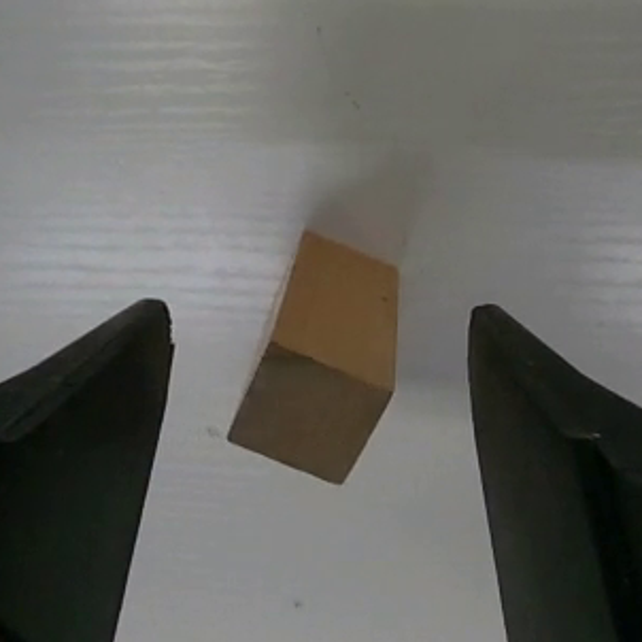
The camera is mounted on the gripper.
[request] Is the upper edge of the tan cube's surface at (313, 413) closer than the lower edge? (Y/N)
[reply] Y
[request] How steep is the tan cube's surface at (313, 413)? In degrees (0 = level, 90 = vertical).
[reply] 2°.
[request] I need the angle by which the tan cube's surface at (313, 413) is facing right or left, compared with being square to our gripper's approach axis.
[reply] 4° left.
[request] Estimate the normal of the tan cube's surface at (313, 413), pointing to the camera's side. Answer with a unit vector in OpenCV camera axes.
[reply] [-0.10, 0.48, -0.87]
